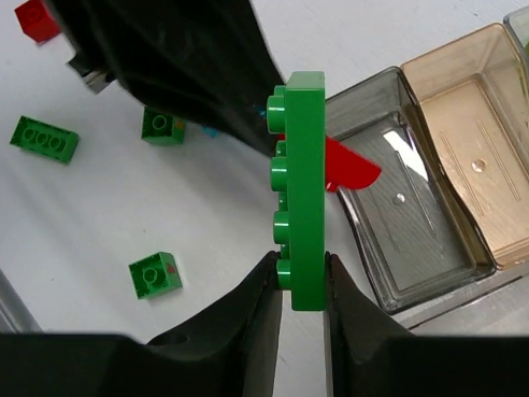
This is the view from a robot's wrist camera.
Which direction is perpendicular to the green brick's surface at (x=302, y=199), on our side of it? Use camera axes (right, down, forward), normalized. (-0.15, 0.39, -0.91)
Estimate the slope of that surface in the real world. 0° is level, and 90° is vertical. 35°
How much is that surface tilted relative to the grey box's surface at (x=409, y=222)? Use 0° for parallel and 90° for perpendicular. 35°
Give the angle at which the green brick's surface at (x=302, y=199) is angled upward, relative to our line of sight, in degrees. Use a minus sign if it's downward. -23
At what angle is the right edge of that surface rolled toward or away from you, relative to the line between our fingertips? 1° toward
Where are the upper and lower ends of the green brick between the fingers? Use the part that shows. (x=296, y=71) and (x=302, y=312)
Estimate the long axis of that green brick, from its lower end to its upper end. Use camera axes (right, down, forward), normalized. (-0.06, -0.92, -0.38)
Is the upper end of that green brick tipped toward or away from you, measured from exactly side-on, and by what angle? 24° toward
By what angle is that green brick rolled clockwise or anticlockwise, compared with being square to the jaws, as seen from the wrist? 1° anticlockwise
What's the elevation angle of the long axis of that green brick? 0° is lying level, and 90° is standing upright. 33°
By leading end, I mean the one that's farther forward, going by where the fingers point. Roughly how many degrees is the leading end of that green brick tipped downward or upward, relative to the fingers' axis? 64° up
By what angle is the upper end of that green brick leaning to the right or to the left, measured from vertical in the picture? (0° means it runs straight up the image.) 1° left
